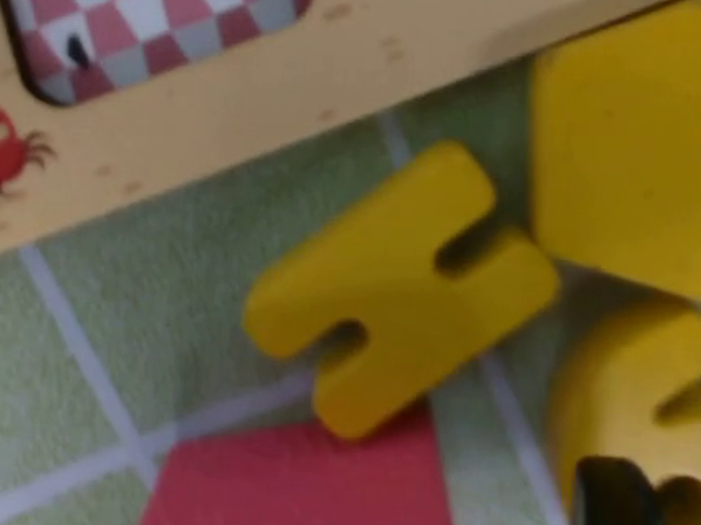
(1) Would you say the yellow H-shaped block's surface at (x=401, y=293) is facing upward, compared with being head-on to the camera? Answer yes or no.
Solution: No
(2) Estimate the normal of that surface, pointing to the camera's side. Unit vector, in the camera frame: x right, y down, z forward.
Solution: [-0.04, 0.23, -0.97]
